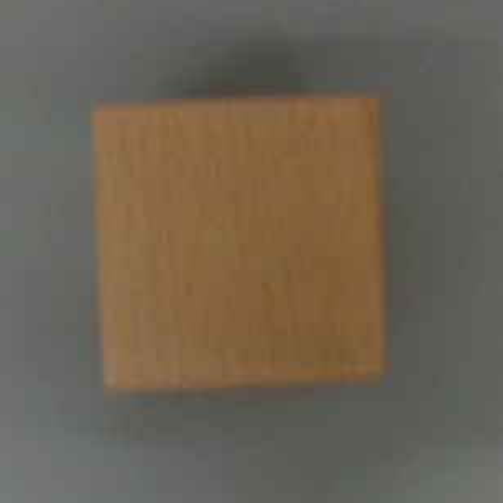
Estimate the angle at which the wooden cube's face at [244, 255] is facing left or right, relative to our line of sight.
right by 5°
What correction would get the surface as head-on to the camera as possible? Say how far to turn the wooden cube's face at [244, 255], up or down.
turn it down by 4°
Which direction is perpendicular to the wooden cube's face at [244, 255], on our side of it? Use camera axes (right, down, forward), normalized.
x=0.10, y=-0.07, z=-0.99
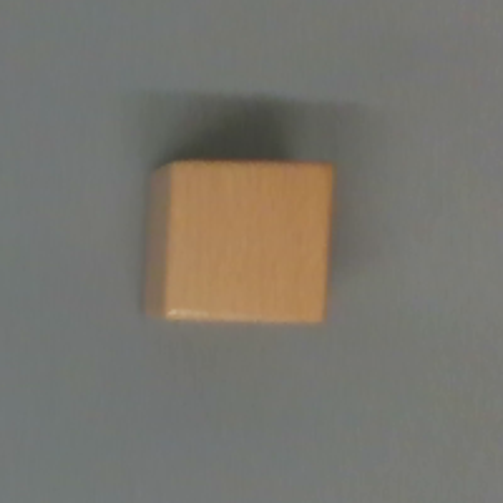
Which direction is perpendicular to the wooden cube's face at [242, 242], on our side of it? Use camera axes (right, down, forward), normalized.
x=0.20, y=0.01, z=-0.98
